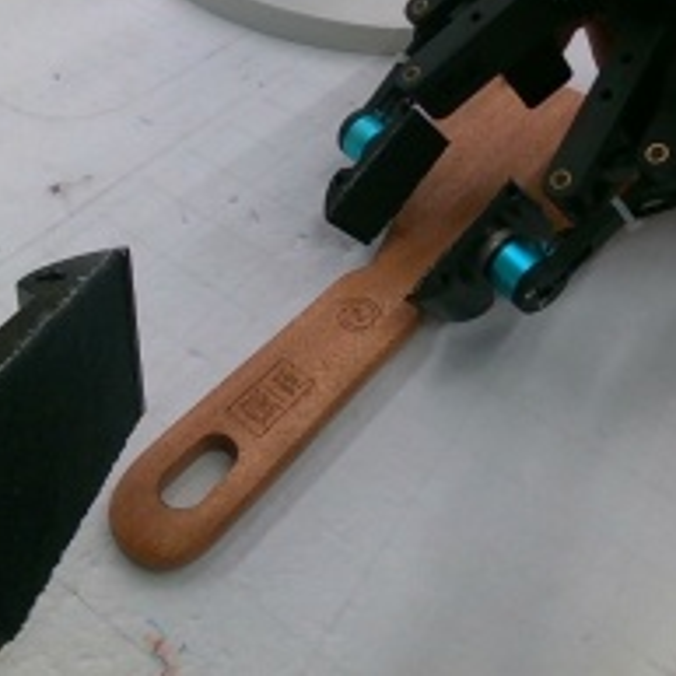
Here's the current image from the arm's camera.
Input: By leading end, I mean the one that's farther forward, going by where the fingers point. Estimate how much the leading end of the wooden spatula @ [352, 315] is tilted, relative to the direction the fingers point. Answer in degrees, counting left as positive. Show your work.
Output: Ends: upper [552, 76]; lower [141, 568]
Axis, lower to upper (right, down, forward): [0.53, -0.64, 0.55]
Fingers: [0.03, -0.40, 0.91]
Result: -33
